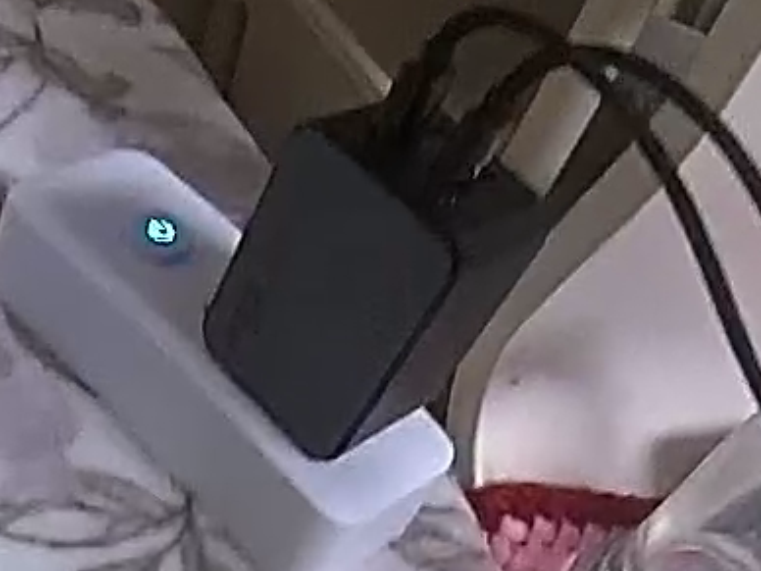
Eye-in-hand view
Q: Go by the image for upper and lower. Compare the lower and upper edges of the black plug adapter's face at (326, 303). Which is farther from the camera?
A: Lower
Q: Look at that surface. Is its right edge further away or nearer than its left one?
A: Nearer
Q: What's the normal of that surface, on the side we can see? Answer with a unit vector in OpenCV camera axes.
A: x=-0.56, y=0.31, z=-0.77
